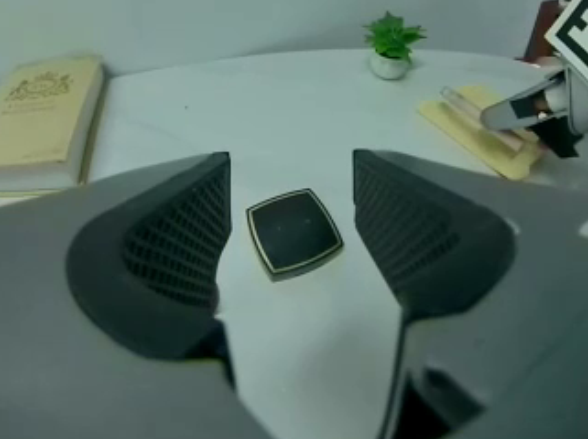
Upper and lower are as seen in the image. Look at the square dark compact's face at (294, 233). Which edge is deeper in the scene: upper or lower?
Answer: The upper edge.
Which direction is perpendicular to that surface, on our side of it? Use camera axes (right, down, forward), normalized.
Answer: (0.05, -0.46, -0.89)
